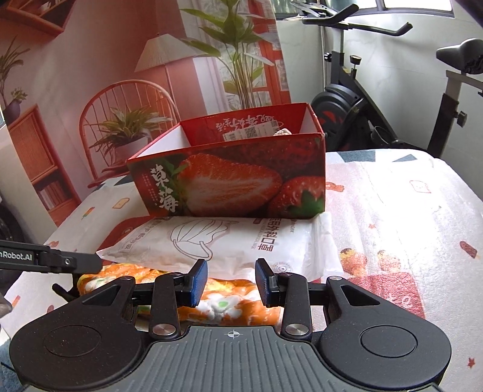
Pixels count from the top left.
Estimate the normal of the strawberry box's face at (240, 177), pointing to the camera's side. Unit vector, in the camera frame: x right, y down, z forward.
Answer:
(-0.20, 0.55, -0.81)
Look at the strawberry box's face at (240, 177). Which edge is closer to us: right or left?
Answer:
right
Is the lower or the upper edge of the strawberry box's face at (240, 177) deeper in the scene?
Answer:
lower
